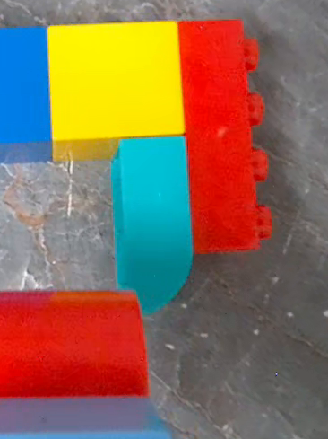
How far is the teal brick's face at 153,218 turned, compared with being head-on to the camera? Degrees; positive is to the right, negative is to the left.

9

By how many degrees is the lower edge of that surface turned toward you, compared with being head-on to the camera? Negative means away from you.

6

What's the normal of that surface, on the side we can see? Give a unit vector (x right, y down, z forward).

[0.18, -0.09, -0.98]

